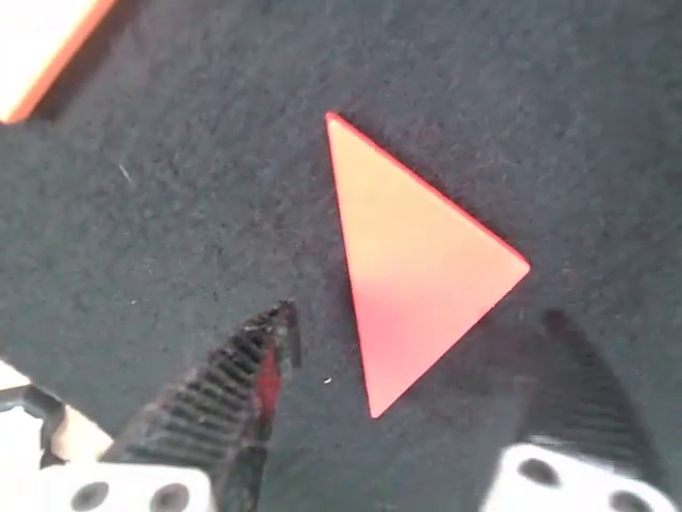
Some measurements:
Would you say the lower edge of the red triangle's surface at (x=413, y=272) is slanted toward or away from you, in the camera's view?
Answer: Away
